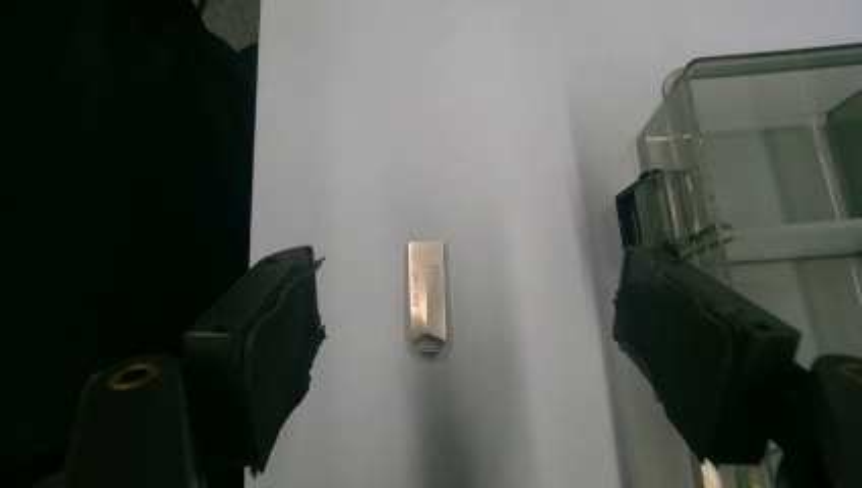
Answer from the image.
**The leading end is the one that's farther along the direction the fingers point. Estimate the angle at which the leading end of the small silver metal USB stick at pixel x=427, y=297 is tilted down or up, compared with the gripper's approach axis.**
54 degrees up.

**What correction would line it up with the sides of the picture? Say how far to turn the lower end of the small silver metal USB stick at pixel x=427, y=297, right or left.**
Turn it 3 degrees left.

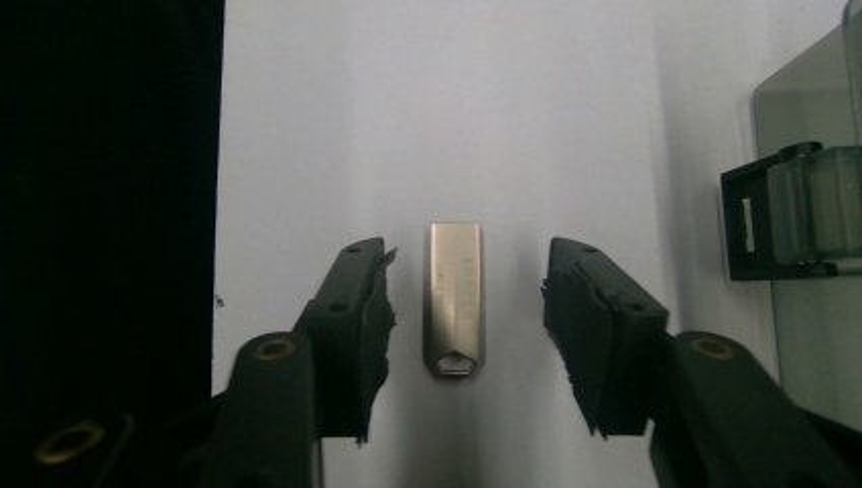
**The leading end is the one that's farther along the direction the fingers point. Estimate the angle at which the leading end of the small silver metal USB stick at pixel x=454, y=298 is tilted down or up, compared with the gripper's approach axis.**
61 degrees up.

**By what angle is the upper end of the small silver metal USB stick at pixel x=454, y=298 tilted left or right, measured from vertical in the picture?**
2 degrees right.

